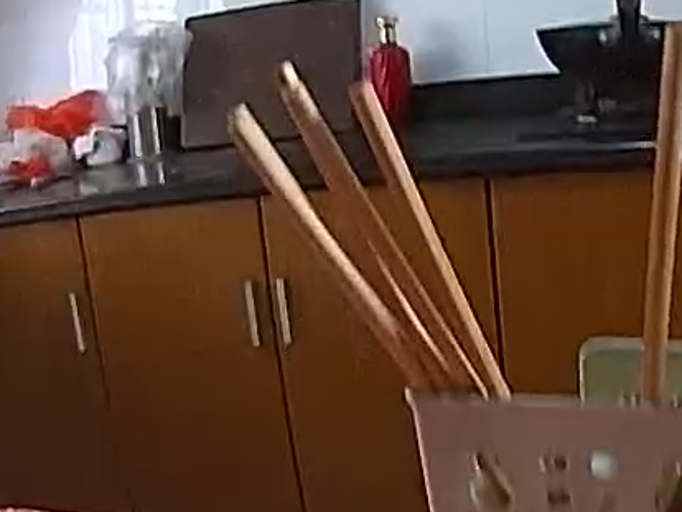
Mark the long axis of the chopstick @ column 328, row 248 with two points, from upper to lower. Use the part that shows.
column 233, row 109 and column 426, row 385
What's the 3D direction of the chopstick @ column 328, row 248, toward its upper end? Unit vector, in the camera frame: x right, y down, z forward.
x=-0.57, y=-0.79, z=-0.24
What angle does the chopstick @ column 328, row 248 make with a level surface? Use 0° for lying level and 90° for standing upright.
61°
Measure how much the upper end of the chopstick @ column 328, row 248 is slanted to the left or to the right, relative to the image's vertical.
35° left
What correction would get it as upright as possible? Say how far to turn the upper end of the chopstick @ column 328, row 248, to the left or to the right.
turn it 29° right
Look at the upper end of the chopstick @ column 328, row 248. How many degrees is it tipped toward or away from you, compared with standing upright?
6° toward
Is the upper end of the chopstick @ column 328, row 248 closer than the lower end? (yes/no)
yes
